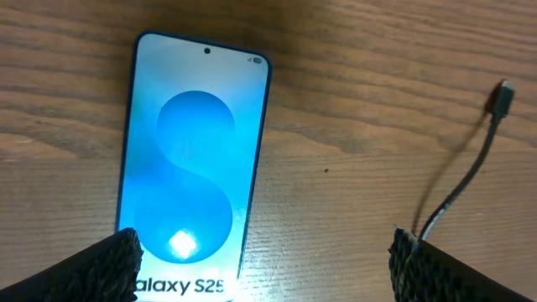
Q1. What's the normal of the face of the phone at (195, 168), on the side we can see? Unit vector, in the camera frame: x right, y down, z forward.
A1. [0.20, 0.13, -0.97]

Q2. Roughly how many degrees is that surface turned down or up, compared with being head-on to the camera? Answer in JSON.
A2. {"direction": "down", "degrees": 11}

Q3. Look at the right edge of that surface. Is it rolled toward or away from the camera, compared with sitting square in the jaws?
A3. away

